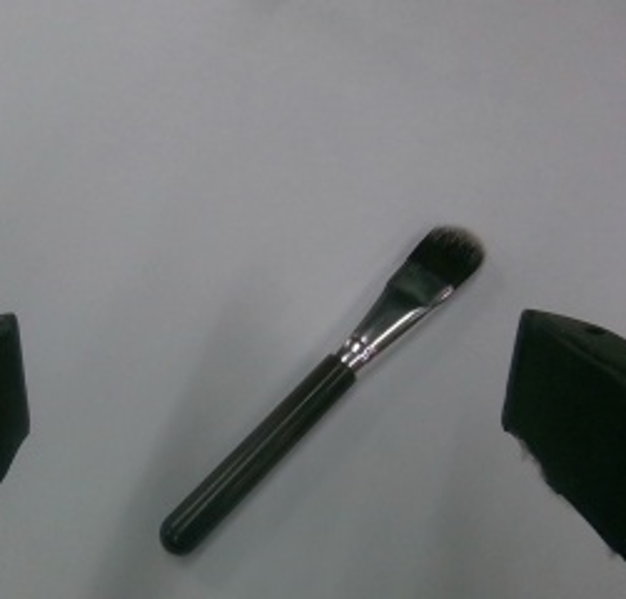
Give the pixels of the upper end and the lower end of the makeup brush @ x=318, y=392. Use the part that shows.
x=472, y=234 and x=165, y=547
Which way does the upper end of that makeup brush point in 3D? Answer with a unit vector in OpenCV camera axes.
[0.66, -0.64, 0.39]
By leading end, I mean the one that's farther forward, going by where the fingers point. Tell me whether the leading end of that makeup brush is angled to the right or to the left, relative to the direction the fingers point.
To the right.
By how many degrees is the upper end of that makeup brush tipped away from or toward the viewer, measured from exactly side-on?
19° away from the viewer.
